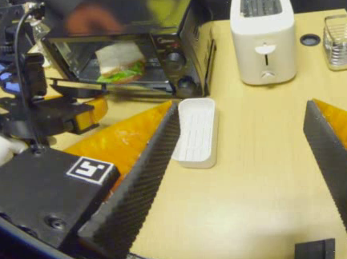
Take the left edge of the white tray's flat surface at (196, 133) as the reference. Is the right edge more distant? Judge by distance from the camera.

No.

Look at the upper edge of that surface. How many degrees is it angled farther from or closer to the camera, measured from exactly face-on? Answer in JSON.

{"direction": "farther", "degrees": 28}

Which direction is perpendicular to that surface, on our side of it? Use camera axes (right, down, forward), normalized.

[-0.33, -0.47, -0.82]

